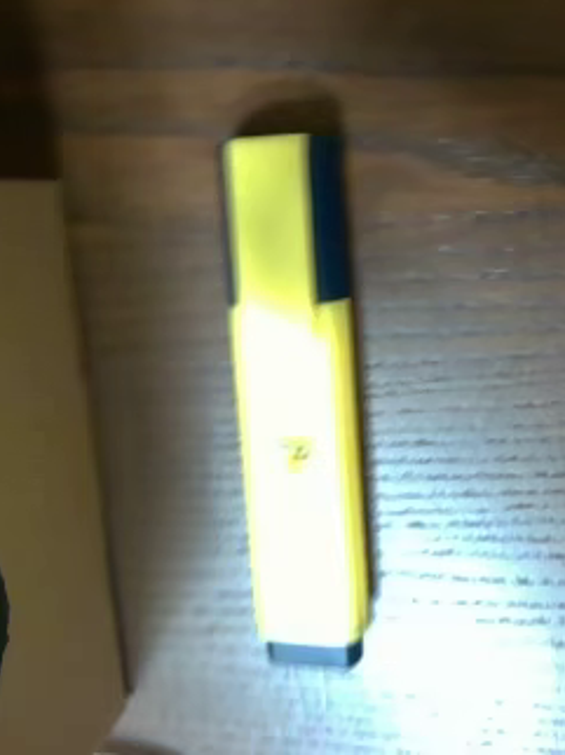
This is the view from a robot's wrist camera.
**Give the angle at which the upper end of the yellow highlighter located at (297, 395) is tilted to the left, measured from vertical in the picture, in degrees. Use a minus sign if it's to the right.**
5

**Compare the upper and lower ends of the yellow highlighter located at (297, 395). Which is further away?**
The lower end.

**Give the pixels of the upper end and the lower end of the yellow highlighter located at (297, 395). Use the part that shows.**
(276, 135) and (319, 670)

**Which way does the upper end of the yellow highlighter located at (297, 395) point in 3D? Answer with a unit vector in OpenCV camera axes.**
[-0.08, -0.97, -0.24]

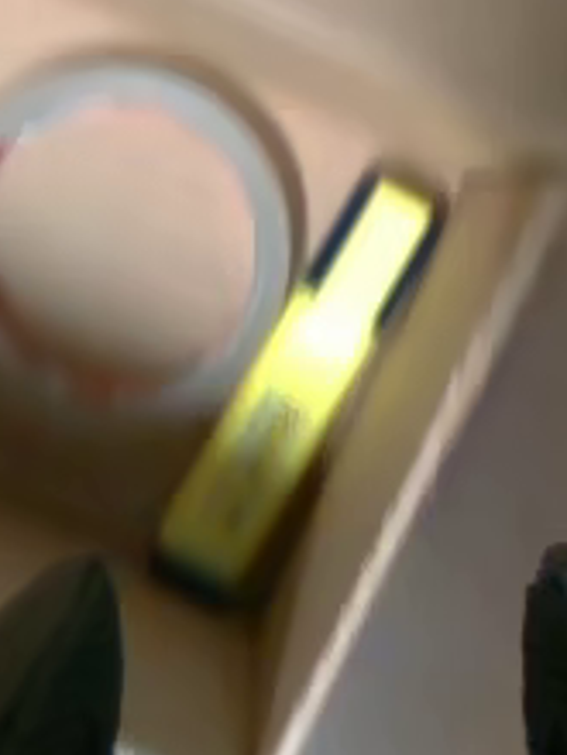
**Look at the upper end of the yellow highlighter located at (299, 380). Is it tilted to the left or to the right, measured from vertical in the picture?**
To the right.

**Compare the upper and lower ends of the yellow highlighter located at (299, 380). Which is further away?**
The lower end.

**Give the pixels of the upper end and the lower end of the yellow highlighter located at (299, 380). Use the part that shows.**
(411, 184) and (182, 586)

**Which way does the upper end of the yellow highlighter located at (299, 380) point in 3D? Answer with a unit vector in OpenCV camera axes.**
[0.49, -0.85, -0.19]

